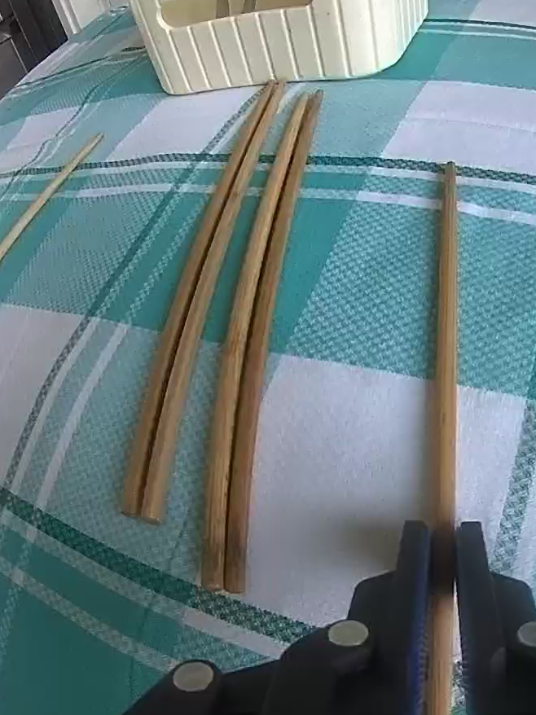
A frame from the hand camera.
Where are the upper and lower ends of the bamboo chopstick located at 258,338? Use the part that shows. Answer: 318,91 and 232,591
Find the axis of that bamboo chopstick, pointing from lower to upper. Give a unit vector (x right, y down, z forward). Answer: [0.13, -0.86, 0.49]
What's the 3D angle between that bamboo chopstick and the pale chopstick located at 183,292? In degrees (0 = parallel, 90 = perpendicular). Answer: 2 degrees.
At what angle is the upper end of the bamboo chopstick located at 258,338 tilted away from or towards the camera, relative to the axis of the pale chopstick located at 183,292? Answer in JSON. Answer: {"direction": "none", "degrees": 0}
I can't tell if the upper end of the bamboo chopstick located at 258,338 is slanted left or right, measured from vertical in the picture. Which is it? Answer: Right.
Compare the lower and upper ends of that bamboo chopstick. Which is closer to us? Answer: Lower.
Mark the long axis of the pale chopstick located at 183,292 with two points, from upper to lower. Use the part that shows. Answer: 272,82 and 131,515
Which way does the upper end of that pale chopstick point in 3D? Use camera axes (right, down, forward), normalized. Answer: [0.15, -0.86, 0.48]
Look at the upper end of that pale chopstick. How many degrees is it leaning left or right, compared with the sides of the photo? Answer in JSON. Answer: {"direction": "right", "degrees": 18}
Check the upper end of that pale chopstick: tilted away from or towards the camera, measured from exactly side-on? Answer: Away.
